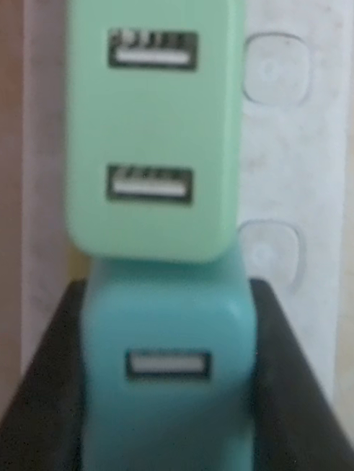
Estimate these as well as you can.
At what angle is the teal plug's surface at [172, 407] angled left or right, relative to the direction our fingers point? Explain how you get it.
Normal (right, down, forward): x=0.01, y=0.49, z=-0.87
Fingers: x=-0.03, y=-0.74, z=0.67
Result: left by 1°
